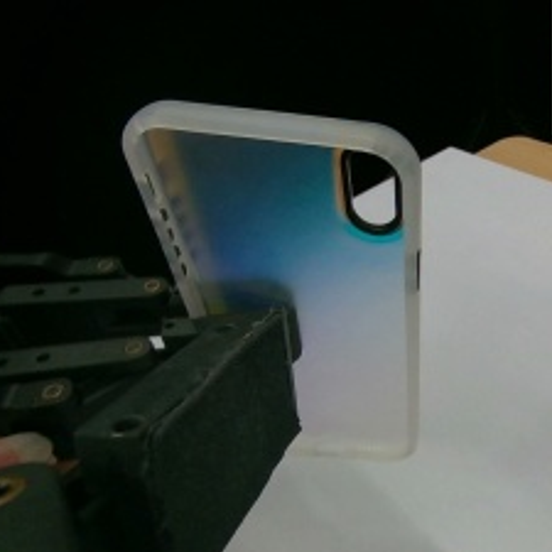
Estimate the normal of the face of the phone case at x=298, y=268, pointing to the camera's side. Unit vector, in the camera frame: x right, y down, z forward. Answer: (-0.31, 0.63, -0.71)
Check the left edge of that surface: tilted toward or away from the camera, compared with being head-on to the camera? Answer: away
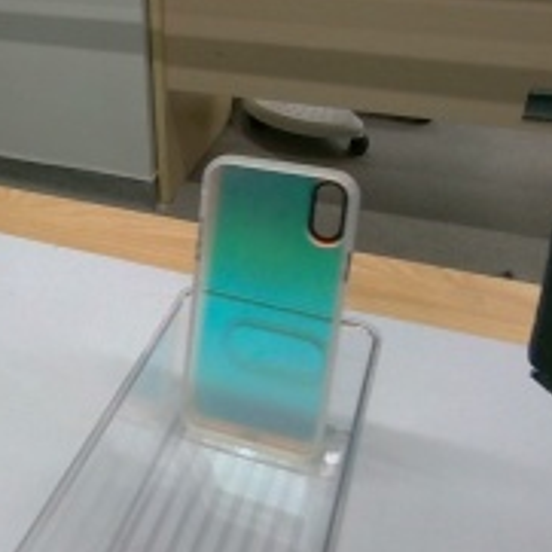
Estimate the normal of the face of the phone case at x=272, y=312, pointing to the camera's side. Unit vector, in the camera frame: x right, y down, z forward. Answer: (-0.18, 0.27, -0.94)
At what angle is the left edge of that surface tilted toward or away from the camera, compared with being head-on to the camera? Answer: 12° away
